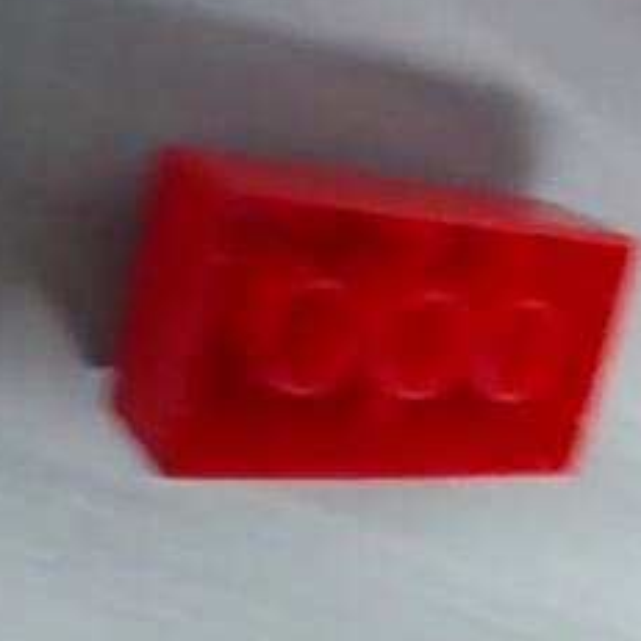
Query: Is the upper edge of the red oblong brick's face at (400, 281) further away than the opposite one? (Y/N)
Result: N
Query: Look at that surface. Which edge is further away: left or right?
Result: right
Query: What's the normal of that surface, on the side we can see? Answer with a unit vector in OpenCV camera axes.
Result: x=0.48, y=0.28, z=-0.83
